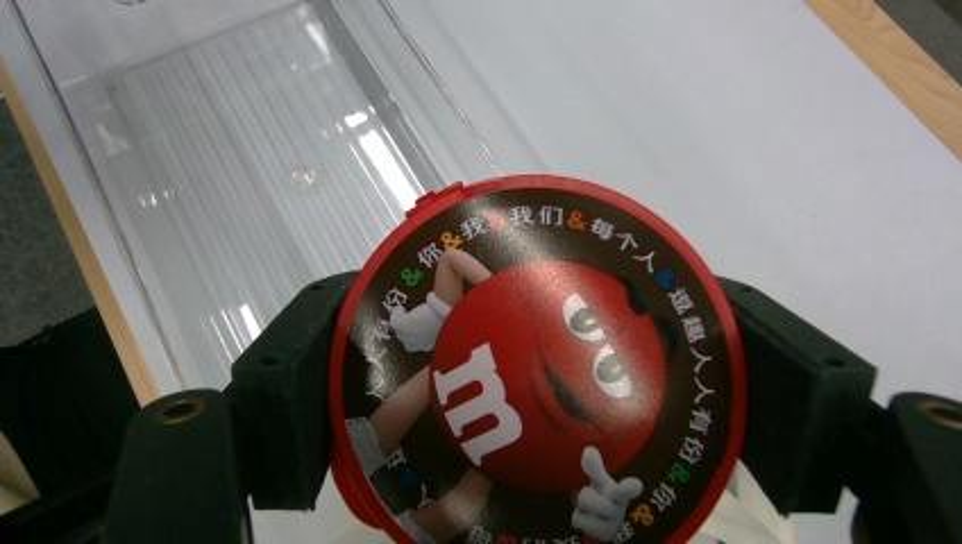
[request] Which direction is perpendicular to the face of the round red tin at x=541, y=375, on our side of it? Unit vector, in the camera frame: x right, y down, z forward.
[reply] [0.00, -0.05, -1.00]
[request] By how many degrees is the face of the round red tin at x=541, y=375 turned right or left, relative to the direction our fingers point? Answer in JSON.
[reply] {"direction": "left", "degrees": 1}
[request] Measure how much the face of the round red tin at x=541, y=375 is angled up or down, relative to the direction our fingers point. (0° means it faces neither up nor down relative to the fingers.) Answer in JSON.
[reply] {"direction": "up", "degrees": 21}
